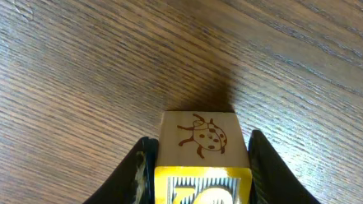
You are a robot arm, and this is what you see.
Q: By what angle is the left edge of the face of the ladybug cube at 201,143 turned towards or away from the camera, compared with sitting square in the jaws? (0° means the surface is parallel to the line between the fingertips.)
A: towards by 1 degree
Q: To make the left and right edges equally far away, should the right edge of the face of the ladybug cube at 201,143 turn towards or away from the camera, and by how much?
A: turn it towards the camera by 4 degrees
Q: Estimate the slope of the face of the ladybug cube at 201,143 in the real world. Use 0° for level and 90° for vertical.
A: 89 degrees
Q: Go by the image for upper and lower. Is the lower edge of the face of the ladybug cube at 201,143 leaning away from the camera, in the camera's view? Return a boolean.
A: false
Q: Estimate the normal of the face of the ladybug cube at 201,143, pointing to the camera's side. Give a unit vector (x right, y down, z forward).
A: x=0.01, y=-0.86, z=-0.51
